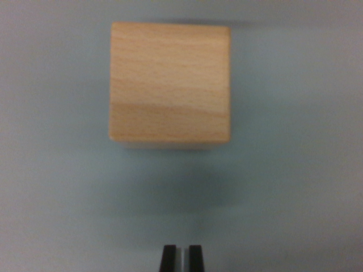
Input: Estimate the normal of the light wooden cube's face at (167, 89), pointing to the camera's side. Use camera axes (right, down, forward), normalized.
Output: x=0.08, y=-0.01, z=-1.00
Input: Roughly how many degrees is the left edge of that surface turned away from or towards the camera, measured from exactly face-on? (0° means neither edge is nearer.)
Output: 2° towards.
